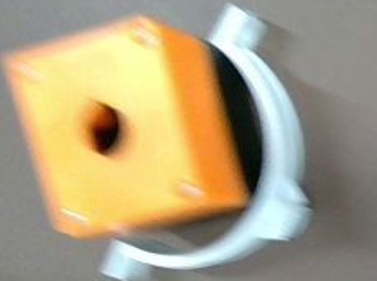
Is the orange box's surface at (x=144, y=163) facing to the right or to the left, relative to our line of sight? to the left
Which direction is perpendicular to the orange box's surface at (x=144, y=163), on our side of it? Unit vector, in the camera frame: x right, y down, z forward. (-0.59, -0.06, -0.80)
